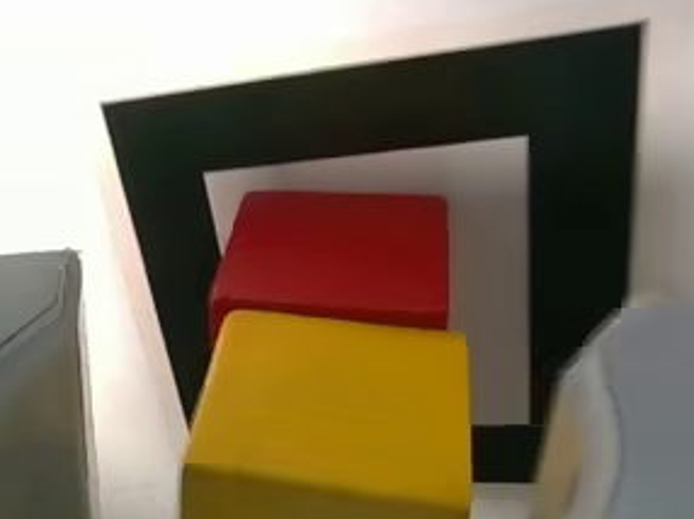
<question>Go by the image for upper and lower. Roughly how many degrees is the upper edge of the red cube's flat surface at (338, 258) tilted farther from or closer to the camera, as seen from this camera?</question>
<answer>56° farther</answer>
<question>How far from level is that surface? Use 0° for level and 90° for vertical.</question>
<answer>88°</answer>
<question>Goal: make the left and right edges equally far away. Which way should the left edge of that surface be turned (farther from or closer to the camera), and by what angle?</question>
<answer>turn it 1° farther from the camera</answer>
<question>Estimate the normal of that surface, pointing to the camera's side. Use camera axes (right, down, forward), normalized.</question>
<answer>(0.02, -0.83, -0.56)</answer>
